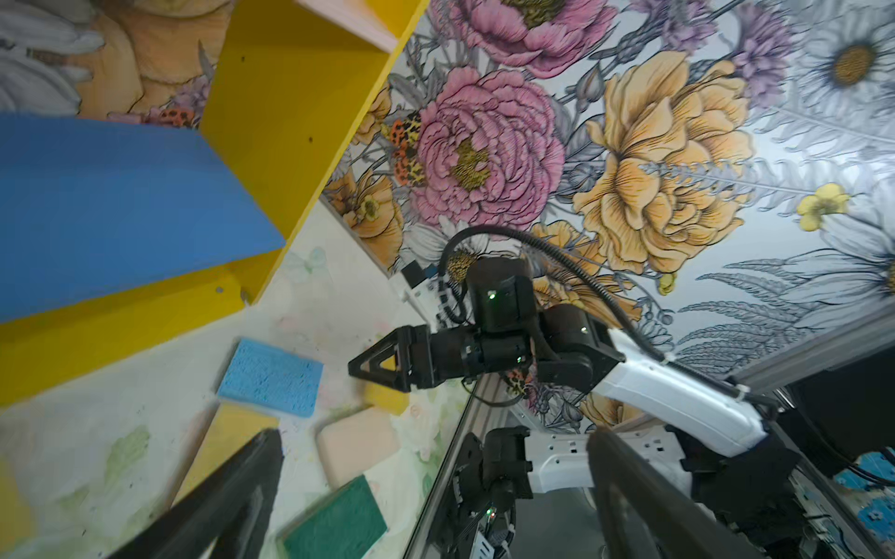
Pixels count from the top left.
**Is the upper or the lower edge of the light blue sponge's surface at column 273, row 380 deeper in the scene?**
the upper edge

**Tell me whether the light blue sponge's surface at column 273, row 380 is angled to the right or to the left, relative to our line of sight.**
to the right

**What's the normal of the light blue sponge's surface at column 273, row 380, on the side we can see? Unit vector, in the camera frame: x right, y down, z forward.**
[0.64, -0.60, -0.48]

